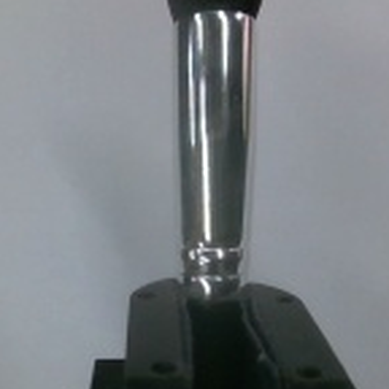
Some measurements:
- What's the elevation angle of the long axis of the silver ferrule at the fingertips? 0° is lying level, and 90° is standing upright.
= 33 deg
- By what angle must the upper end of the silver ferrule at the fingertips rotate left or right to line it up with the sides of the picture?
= 0 deg
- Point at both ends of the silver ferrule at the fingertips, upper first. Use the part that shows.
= x=216, y=11 and x=214, y=298
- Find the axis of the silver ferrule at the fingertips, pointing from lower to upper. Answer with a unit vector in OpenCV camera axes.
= (0.00, -1.00, -0.02)
